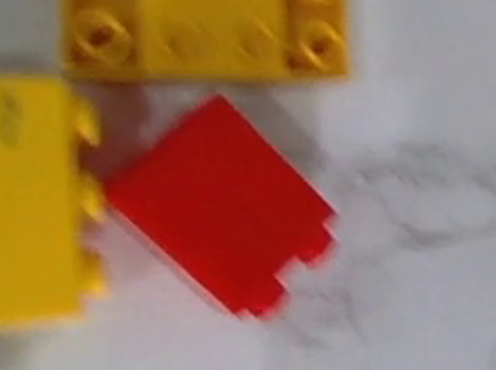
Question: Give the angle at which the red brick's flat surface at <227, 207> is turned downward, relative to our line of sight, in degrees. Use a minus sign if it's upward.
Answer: -1

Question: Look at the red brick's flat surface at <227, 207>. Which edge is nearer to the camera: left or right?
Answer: the left edge

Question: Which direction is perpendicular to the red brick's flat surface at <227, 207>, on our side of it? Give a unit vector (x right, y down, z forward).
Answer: [0.24, -0.04, -0.97]

